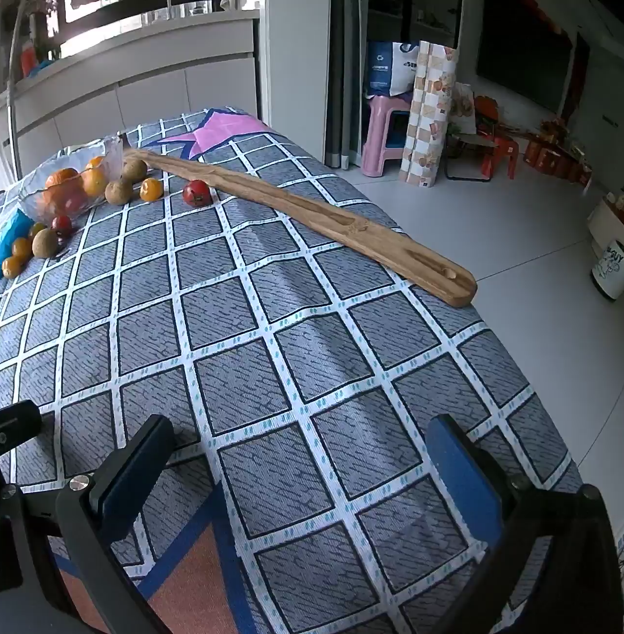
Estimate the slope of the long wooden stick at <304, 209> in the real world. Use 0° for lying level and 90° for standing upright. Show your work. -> Ends: right <473, 296>; left <124, 152>
Axis, left to right (right, down, forward): [0.77, 0.50, -0.38]
Up: [0.03, -0.62, -0.79]
Result: 1 deg
